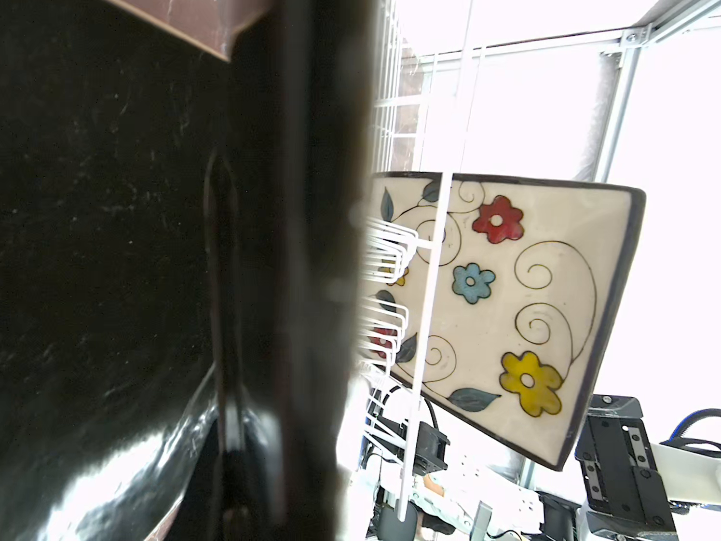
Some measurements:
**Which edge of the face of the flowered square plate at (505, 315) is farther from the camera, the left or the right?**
the left edge

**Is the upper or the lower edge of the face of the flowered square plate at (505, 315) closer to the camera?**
the upper edge

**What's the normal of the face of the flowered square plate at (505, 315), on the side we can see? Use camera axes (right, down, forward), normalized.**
x=-0.64, y=0.14, z=-0.75

